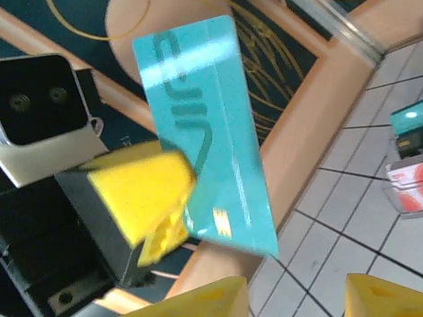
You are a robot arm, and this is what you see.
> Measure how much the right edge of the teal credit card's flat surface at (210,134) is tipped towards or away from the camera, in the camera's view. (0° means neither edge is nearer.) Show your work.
Normal (right, down, forward): (-0.68, 0.34, -0.65)
Result: towards by 46°
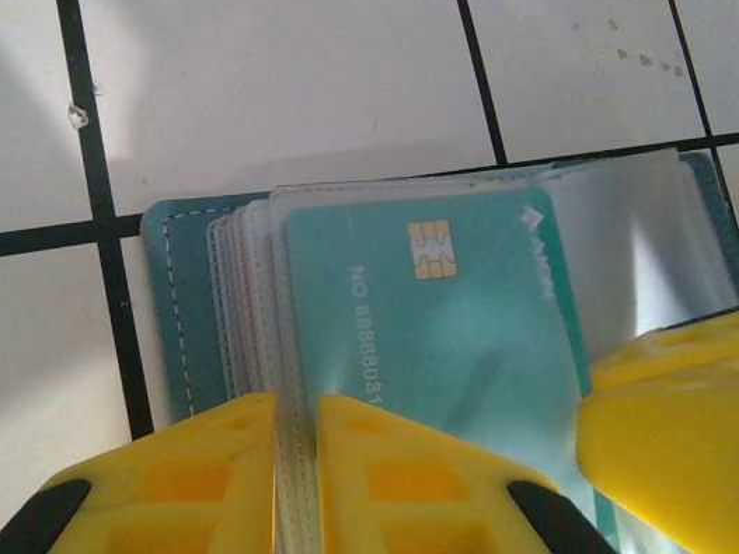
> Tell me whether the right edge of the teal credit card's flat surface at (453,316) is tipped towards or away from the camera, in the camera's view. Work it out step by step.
Normal (right, down, forward): (0.34, -0.08, -0.94)
Result: away
